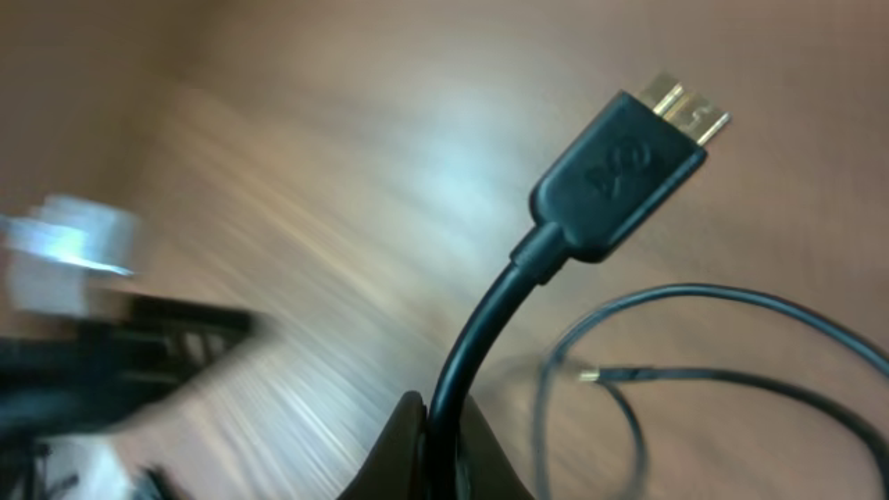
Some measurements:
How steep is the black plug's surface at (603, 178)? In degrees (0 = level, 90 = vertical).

13 degrees

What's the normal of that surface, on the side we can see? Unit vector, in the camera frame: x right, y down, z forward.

x=-0.27, y=-0.06, z=-0.96

